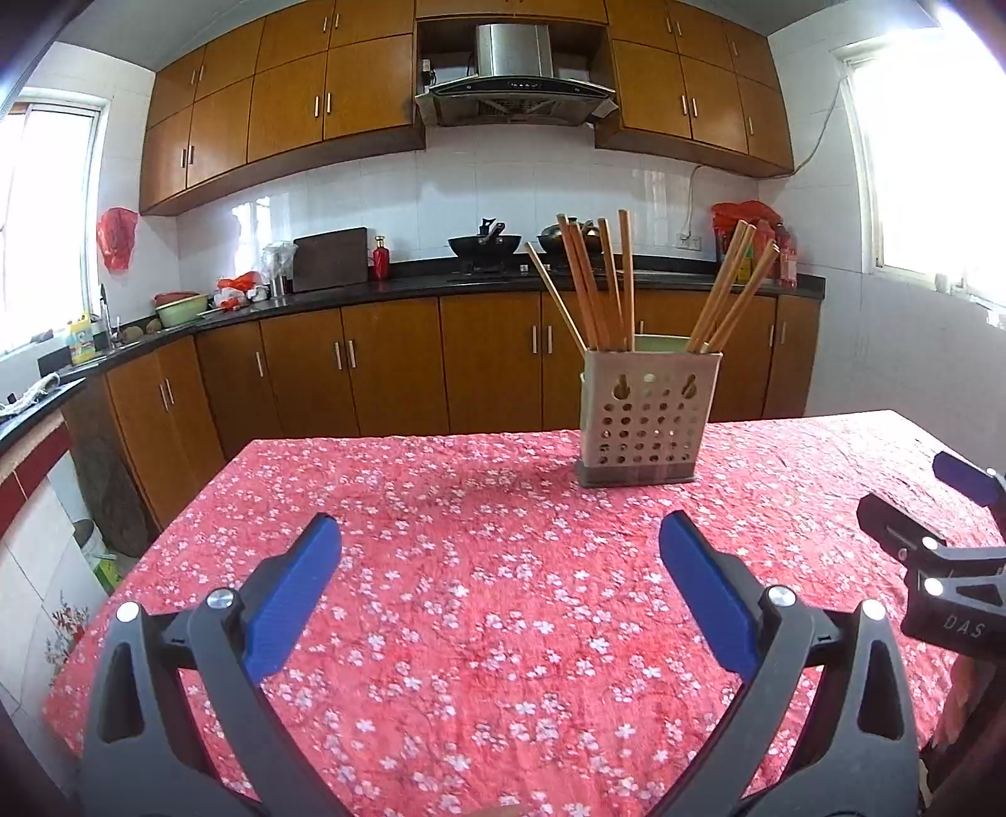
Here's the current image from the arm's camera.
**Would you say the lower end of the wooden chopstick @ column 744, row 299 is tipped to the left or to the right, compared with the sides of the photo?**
to the left

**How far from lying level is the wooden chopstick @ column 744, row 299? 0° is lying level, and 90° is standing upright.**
63 degrees

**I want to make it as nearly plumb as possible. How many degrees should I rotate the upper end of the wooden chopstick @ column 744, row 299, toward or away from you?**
turn it 4 degrees away from me

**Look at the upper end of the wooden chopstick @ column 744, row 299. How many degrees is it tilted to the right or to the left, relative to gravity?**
27 degrees to the right

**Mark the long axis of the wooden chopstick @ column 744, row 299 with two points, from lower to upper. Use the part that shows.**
column 710, row 353 and column 776, row 244

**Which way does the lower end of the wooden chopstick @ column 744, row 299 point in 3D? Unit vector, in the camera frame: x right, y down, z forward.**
(-0.31, 0.72, 0.63)

